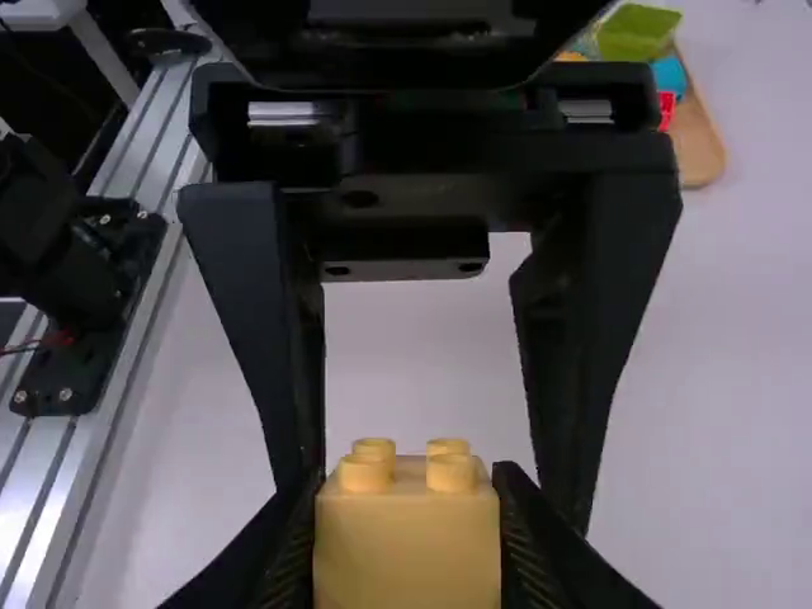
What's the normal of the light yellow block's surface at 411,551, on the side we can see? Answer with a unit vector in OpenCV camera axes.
(-0.04, -0.09, -1.00)
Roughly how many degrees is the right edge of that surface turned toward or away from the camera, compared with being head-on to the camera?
2 degrees toward
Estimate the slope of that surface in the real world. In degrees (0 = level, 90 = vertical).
29 degrees
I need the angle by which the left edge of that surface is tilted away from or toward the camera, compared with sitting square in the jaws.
2 degrees away
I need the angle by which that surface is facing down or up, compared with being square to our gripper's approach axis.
30 degrees up
